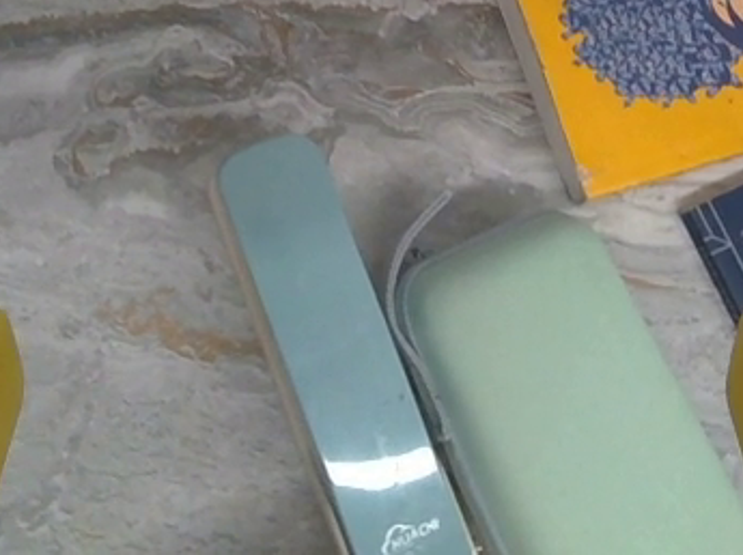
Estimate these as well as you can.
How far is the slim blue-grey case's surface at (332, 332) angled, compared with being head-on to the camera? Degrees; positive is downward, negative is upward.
7

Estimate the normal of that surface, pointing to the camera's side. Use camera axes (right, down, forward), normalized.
x=0.09, y=0.05, z=-0.99

